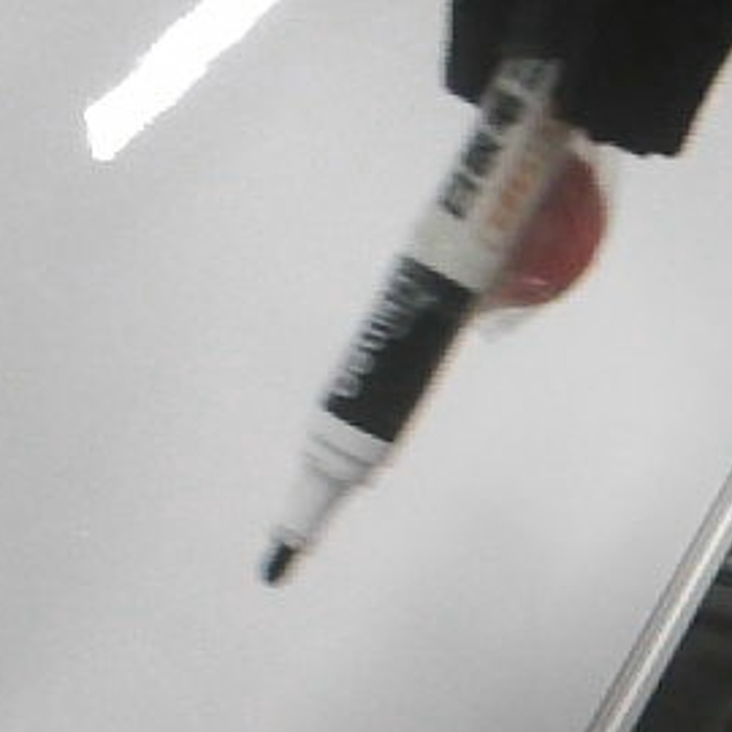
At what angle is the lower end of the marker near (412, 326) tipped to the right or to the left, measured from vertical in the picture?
left by 31 degrees

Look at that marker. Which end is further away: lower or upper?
lower

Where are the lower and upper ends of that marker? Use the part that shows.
(261, 579) and (562, 69)

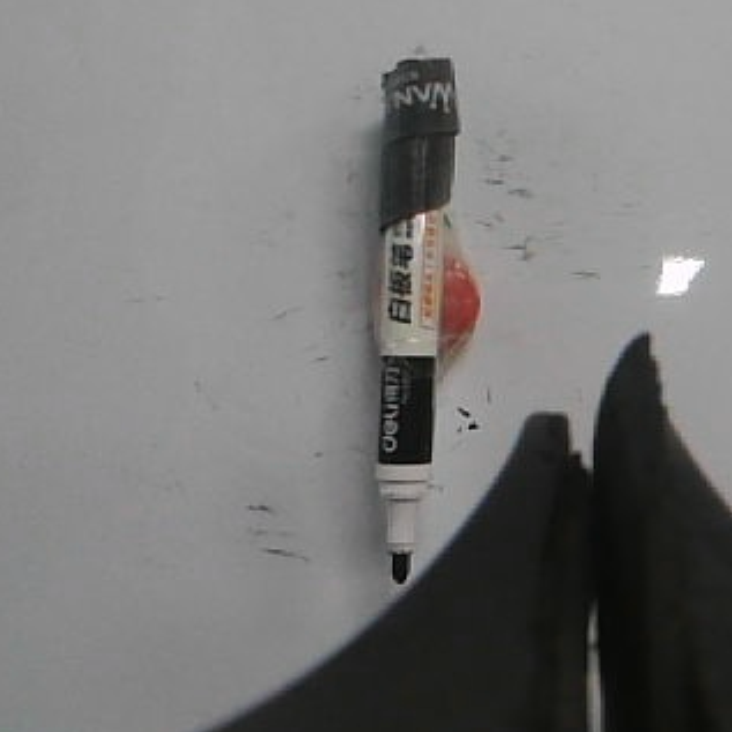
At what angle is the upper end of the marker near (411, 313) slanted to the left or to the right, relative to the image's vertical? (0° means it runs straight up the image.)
right by 3 degrees

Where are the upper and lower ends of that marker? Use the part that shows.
(422, 57) and (398, 580)

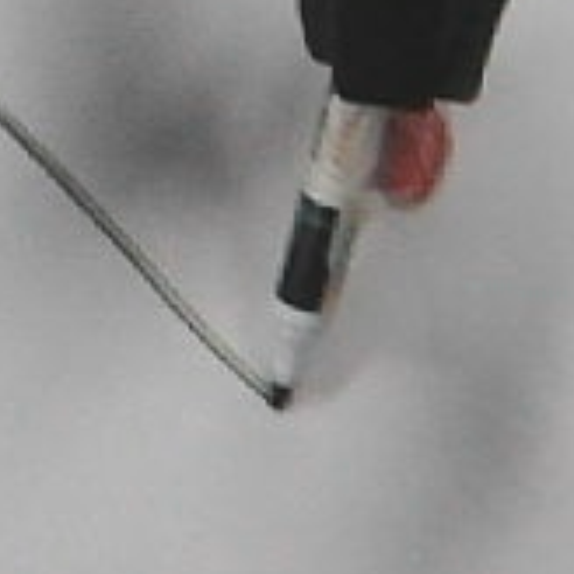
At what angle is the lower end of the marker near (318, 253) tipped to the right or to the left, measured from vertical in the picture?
left by 16 degrees

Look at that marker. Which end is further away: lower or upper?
lower

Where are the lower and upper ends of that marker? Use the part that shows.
(275, 407) and (360, 101)

